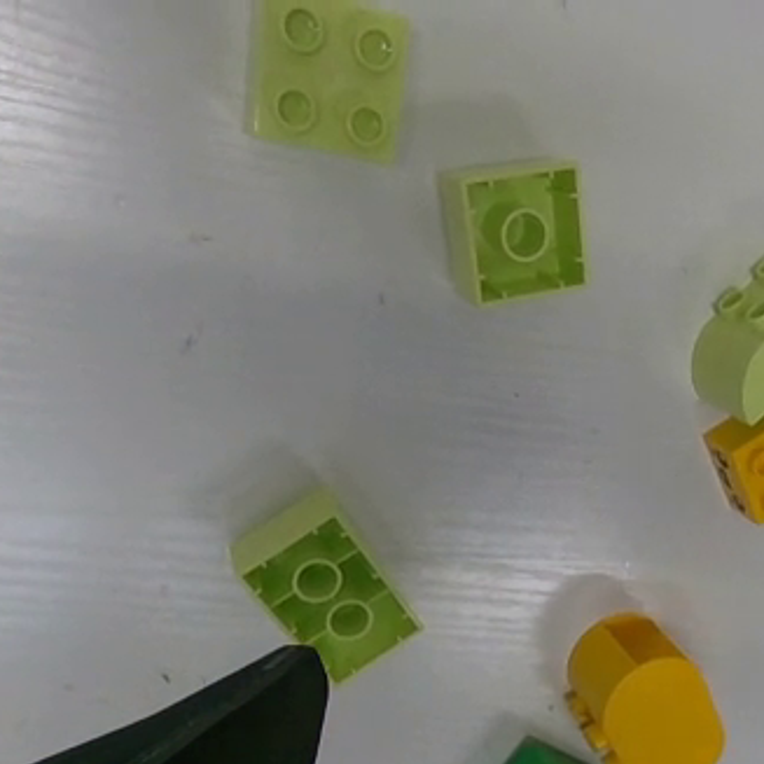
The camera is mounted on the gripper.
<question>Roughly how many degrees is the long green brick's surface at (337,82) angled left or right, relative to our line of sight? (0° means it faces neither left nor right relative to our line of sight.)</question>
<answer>Right by 13 degrees.</answer>
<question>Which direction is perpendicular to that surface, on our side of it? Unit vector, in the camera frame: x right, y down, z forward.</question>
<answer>[0.26, 0.30, -0.92]</answer>
